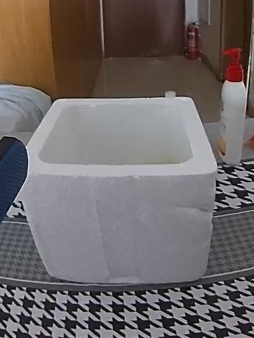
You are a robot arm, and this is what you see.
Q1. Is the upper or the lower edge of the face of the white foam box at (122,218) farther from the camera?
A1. lower

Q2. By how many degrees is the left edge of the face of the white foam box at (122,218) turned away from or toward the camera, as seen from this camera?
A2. away by 4 deg

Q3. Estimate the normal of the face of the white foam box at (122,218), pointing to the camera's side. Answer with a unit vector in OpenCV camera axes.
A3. x=-0.04, y=0.56, z=-0.82

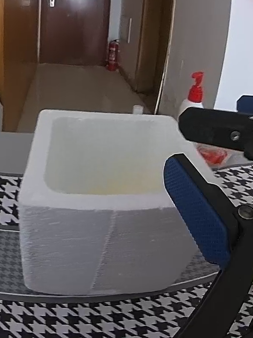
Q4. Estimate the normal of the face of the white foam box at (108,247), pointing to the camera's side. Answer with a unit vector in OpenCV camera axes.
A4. x=0.18, y=0.61, z=-0.77

